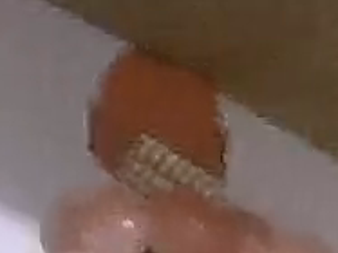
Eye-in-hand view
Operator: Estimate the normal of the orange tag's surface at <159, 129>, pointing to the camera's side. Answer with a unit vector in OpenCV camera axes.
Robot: [0.29, -0.42, -0.86]
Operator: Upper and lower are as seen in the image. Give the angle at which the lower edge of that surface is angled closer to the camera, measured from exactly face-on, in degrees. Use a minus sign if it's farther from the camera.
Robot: 26
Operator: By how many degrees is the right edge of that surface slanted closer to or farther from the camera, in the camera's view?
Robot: farther from the camera by 18 degrees
